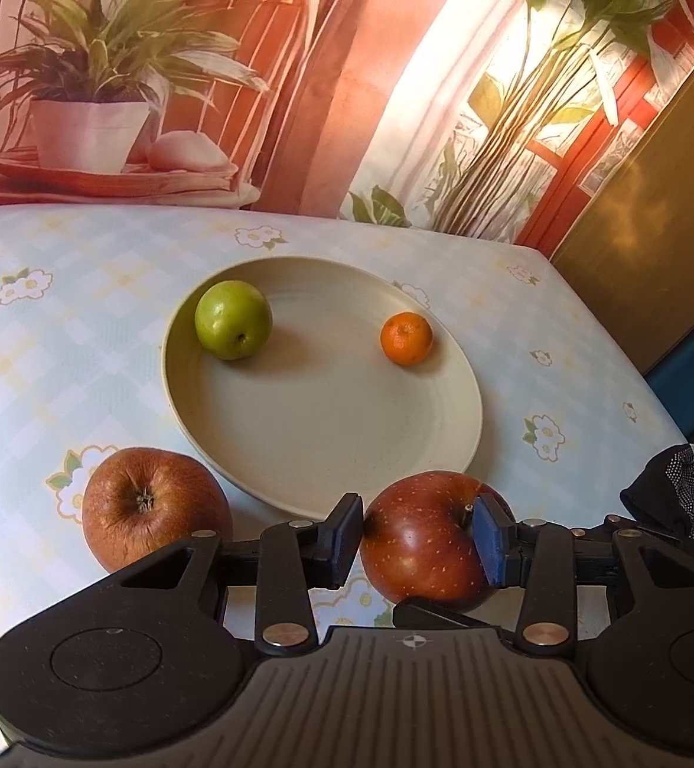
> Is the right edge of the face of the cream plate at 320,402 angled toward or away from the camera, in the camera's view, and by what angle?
away by 19 degrees
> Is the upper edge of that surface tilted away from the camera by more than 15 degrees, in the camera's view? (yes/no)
yes
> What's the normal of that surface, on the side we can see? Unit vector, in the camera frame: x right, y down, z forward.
x=0.32, y=-0.60, z=-0.74
